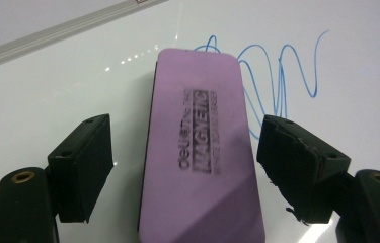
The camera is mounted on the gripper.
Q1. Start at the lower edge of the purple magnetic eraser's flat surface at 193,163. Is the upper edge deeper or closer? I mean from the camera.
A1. Deeper.

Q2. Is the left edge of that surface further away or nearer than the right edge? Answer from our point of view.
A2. Nearer.

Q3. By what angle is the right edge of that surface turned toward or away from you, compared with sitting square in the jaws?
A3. Away by 3°.

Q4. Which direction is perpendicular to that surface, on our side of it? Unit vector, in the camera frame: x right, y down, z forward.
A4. x=0.16, y=-0.46, z=-0.87

